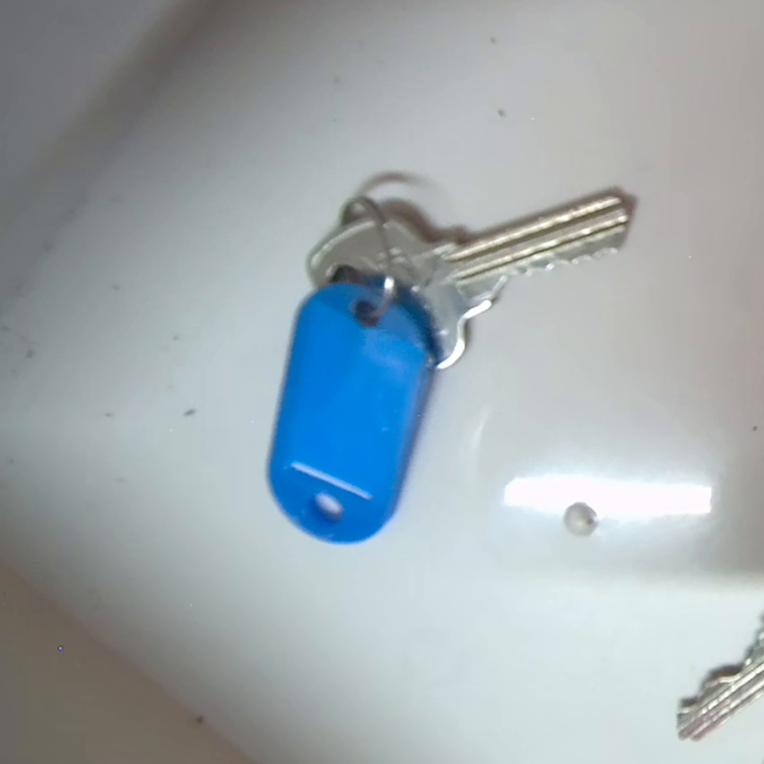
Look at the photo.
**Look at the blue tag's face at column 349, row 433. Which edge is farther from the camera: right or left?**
left

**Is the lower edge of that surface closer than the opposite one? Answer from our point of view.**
no

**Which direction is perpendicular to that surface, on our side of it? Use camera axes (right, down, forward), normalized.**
[-0.55, 0.42, -0.72]

